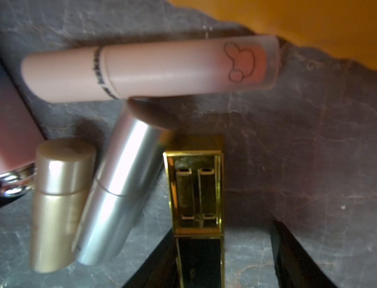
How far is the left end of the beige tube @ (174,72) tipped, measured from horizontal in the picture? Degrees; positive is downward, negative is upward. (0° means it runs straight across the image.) 3
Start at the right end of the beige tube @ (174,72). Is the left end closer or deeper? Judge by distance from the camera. deeper
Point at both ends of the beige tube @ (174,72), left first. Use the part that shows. (24,80) and (279,66)
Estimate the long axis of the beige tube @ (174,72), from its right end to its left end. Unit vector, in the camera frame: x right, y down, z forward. x=-0.98, y=0.06, z=0.21
